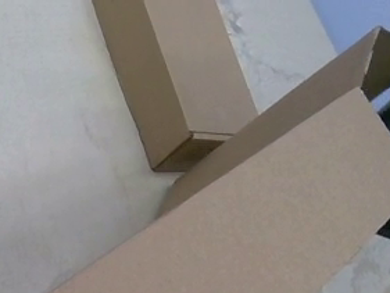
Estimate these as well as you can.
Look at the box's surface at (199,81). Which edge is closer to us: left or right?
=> The left edge
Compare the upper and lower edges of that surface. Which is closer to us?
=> The lower edge
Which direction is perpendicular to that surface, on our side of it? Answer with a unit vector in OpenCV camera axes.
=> x=0.63, y=-0.50, z=-0.59
